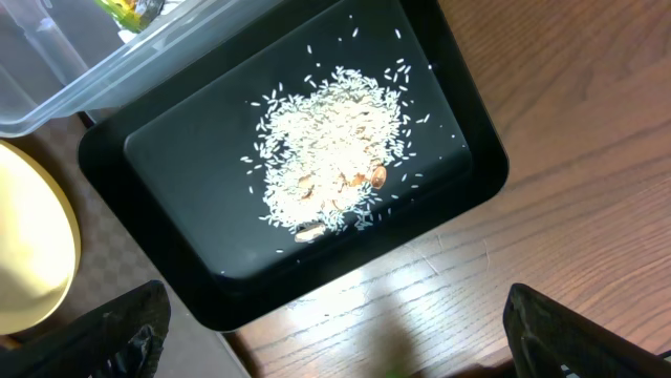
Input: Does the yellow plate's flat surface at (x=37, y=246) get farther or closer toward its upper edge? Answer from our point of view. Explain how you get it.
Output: Normal (right, down, forward): [0.04, 0.26, -0.96]
Result: Closer
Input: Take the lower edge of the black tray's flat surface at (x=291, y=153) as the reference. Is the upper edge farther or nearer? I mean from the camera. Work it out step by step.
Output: Normal (right, down, forward): [0.00, 0.26, -0.96]
Result: Nearer
